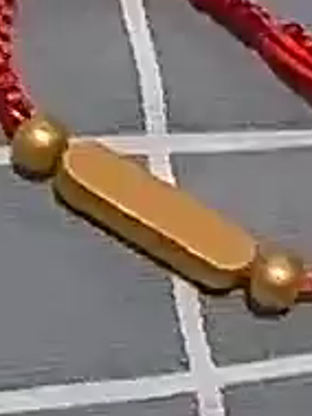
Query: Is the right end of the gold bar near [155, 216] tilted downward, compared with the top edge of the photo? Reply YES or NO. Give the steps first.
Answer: Ends: right [251, 273]; left [59, 159]
Result: YES
